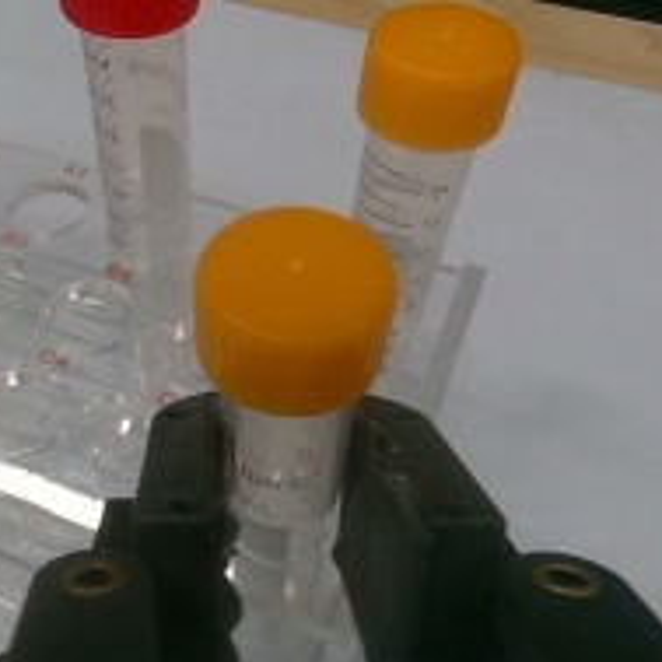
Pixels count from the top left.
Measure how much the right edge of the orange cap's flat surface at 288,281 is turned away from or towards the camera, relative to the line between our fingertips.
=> Towards by 1°.
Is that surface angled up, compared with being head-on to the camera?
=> Yep.
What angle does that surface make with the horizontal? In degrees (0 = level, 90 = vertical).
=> 4°.
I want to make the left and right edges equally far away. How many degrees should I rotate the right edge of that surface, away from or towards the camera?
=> Turn it towards the camera by 5°.
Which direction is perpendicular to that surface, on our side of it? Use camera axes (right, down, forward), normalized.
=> (0.12, -0.60, -0.79)
